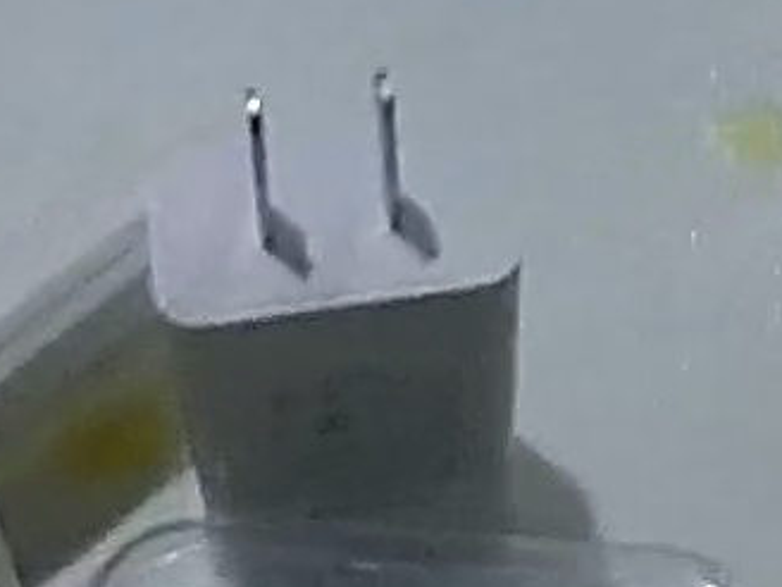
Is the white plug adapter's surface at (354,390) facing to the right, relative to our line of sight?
yes
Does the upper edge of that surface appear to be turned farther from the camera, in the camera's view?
no
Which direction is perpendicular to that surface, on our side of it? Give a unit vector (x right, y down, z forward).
(0.12, 0.72, -0.69)
